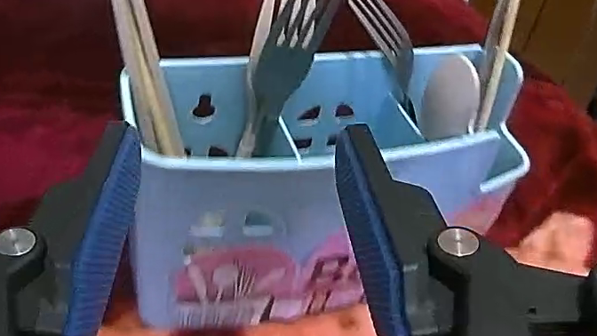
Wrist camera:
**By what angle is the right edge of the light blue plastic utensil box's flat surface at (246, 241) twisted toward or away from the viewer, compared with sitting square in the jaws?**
Away from the viewer by 9°

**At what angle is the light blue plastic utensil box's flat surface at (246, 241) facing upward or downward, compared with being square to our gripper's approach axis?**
Downward by 12°

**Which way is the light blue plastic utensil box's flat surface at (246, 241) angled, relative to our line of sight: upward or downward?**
Downward

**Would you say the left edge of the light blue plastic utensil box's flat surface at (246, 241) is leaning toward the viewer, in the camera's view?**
Yes

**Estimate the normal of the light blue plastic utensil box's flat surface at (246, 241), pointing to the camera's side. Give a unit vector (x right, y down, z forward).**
x=0.24, y=0.70, z=-0.67

